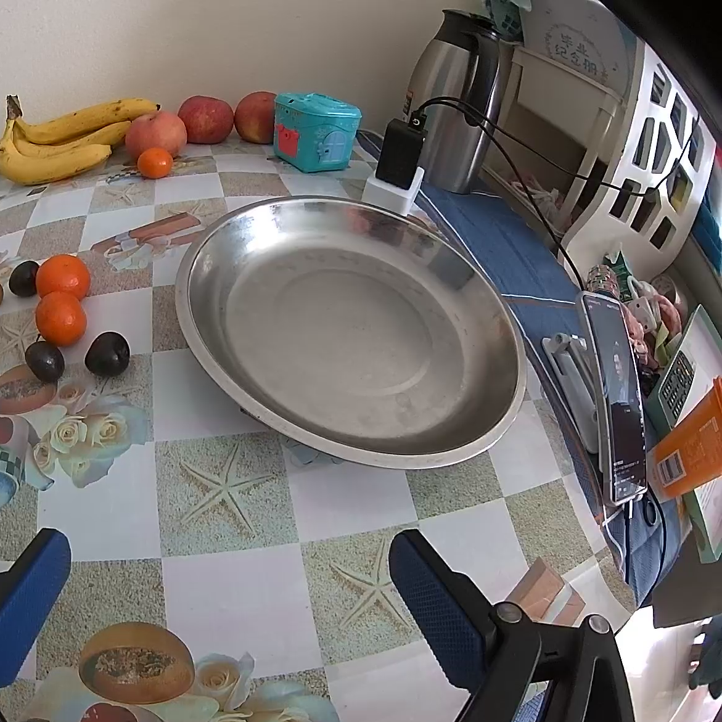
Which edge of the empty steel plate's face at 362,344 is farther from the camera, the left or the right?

right

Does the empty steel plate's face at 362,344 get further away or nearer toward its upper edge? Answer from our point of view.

further away

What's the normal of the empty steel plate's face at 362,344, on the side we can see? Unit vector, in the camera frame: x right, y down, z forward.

(0.29, -0.60, -0.75)

